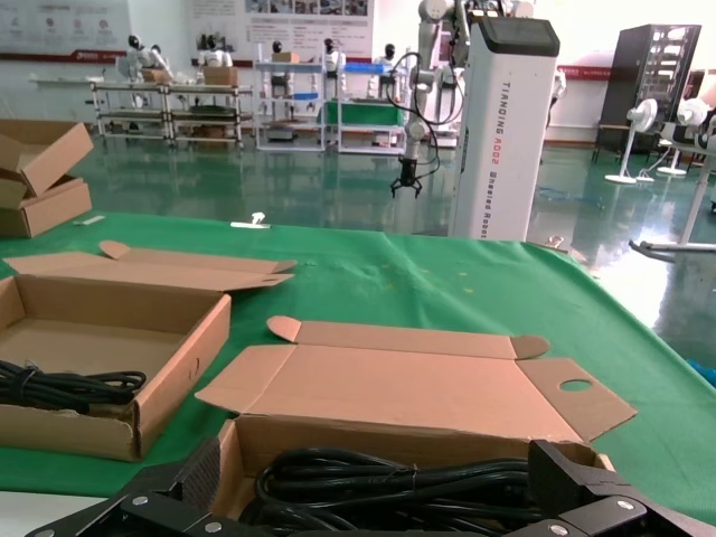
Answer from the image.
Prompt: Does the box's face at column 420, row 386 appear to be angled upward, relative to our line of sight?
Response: Yep

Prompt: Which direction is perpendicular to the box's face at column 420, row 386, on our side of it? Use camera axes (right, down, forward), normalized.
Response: (0.05, -0.99, -0.15)

